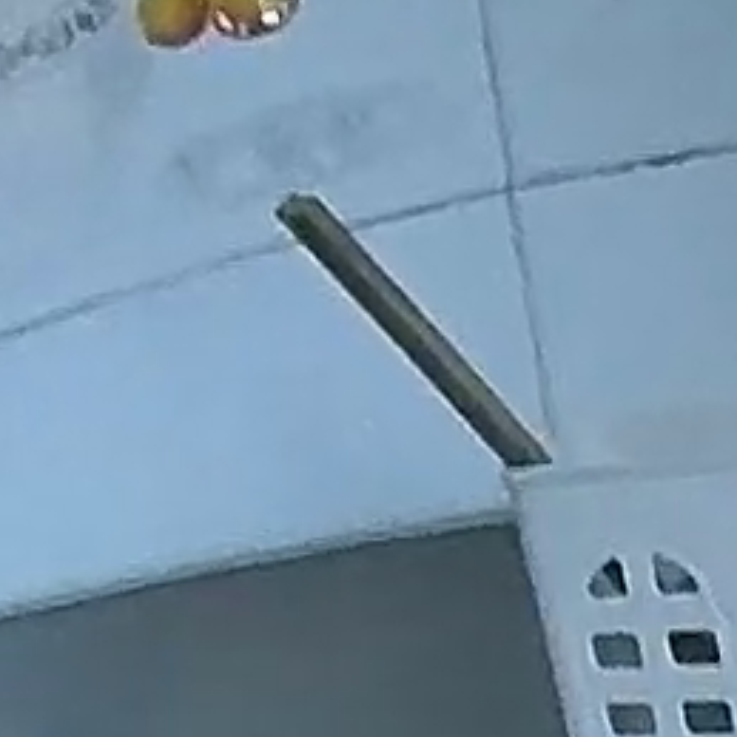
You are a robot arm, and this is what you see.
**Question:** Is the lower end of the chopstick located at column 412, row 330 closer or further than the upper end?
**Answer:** further

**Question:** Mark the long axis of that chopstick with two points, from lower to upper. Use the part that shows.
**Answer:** column 537, row 469 and column 286, row 195

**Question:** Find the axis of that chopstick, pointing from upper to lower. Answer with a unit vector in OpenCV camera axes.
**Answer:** [0.65, 0.73, 0.21]

